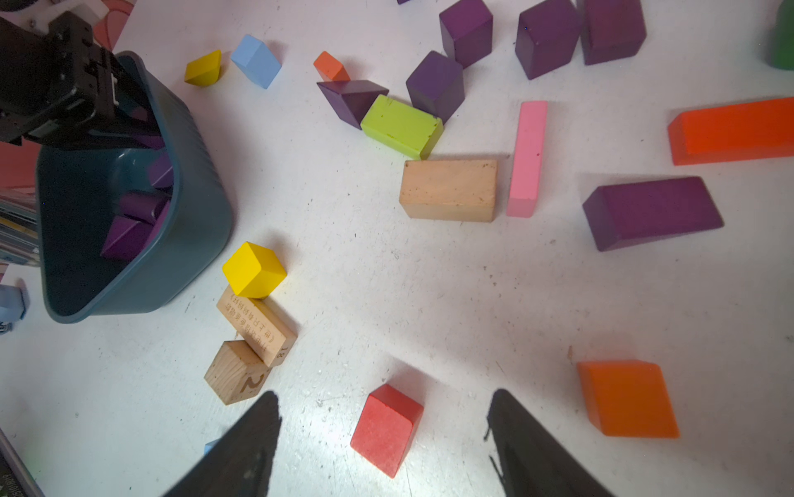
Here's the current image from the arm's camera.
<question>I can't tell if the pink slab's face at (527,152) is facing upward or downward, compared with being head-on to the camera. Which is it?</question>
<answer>Upward</answer>
